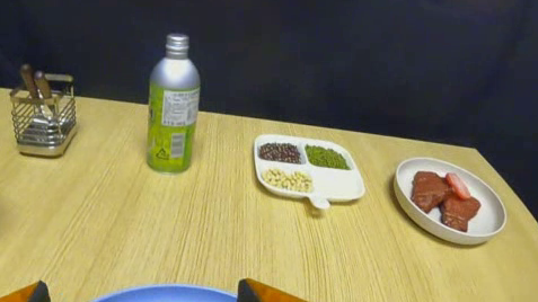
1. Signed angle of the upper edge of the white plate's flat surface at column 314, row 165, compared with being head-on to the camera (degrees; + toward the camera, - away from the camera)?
-56
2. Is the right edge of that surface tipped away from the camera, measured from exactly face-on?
yep
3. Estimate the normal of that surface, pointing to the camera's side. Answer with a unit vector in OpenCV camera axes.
(0.18, -0.83, -0.53)
